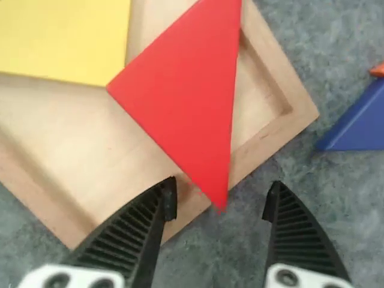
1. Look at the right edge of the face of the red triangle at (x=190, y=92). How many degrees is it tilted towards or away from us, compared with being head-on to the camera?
away from us by 8°
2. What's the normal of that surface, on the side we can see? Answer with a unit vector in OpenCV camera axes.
[0.14, 0.15, -0.98]
